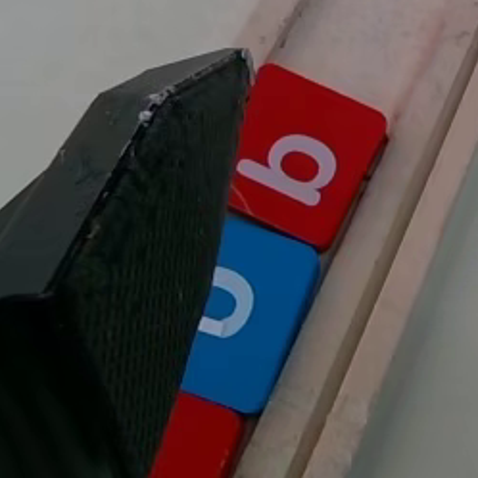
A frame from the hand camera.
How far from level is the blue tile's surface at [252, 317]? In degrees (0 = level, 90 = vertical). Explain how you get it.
Normal (right, down, forward): (-0.09, -0.21, -0.97)
Up: (-0.14, -0.24, -0.96)
Result: 3°
